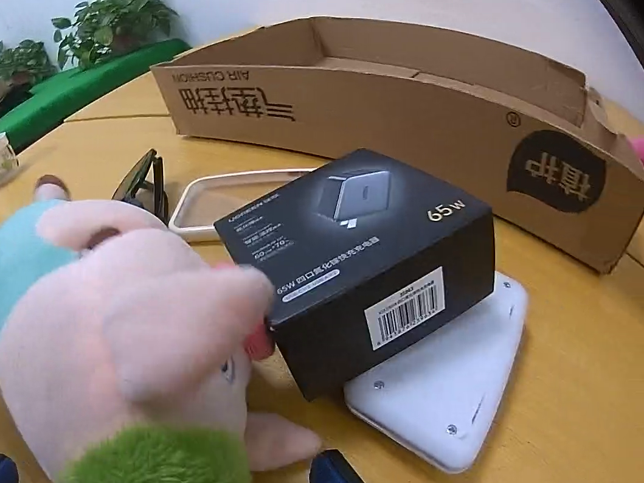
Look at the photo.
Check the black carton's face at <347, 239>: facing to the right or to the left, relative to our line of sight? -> to the left
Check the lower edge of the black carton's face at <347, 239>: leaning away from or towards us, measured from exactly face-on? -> towards us
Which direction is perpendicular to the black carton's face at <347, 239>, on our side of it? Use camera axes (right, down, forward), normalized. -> [-0.18, -0.77, -0.61]
